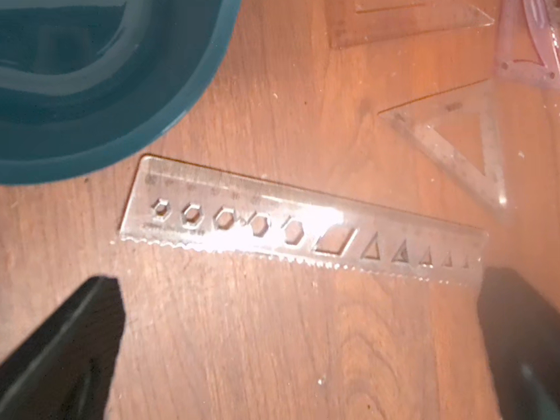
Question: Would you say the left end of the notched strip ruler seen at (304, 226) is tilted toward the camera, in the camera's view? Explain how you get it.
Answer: Ends: left (128, 195); right (486, 259)
Axis, right to left (right, down, forward): (-0.88, -0.16, -0.46)
Result: yes

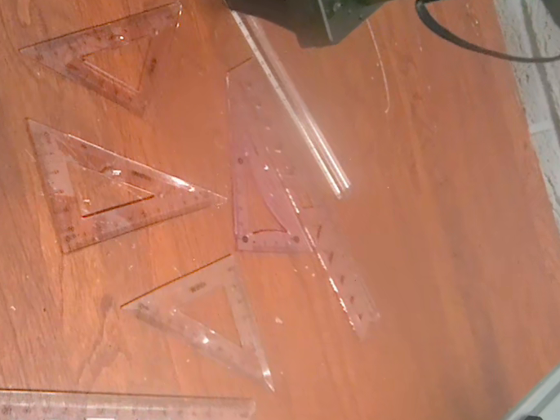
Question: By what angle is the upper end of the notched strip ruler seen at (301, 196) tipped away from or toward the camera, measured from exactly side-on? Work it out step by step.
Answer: Ends: upper (232, 70); lower (375, 331)
Axis, lower to upper (right, down, forward): (-0.48, -0.83, -0.29)
Result: toward the camera by 18 degrees

